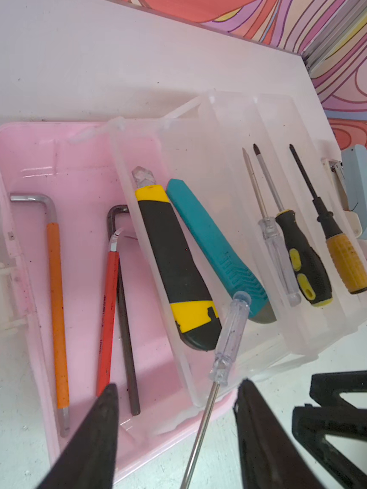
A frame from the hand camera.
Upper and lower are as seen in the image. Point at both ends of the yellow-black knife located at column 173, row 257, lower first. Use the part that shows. column 209, row 351 and column 139, row 166
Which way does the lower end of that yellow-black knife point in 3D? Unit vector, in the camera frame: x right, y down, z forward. (0.38, 0.90, -0.21)
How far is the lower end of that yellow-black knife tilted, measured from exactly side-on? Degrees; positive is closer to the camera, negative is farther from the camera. 12
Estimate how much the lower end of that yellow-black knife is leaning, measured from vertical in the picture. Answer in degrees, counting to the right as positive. 21
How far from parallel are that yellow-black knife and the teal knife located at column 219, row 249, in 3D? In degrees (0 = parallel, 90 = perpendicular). 18°
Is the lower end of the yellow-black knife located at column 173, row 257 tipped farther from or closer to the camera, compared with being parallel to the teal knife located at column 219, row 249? closer
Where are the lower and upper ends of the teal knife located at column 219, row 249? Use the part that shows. column 274, row 321 and column 167, row 182
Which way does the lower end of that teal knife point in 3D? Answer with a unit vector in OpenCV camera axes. (0.63, 0.78, -0.05)
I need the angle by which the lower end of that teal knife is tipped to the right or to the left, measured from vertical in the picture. 37° right
